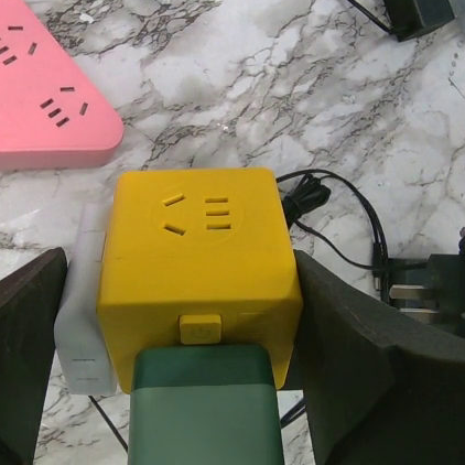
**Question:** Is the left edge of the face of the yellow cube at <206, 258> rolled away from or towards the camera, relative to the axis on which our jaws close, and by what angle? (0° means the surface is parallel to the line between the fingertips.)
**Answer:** 1 degree away

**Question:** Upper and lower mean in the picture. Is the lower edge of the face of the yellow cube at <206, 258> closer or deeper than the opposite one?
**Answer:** closer

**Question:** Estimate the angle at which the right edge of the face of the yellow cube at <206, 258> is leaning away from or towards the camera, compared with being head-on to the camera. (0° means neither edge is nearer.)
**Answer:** 0 degrees

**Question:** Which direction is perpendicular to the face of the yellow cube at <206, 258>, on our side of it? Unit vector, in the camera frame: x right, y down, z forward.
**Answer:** x=0.04, y=-0.70, z=-0.72

